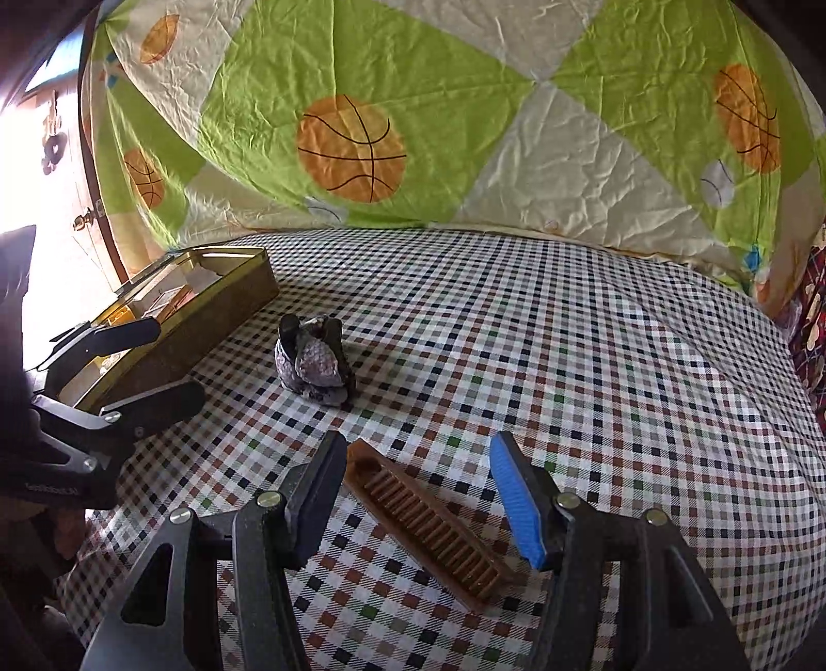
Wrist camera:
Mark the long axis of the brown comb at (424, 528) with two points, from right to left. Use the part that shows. (506, 601) and (348, 446)
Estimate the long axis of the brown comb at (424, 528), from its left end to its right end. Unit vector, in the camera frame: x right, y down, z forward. [0.65, 0.43, -0.63]
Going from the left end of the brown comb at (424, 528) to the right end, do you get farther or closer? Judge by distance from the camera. closer
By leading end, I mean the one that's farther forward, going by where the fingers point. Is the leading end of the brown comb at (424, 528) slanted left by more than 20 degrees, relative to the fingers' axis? yes
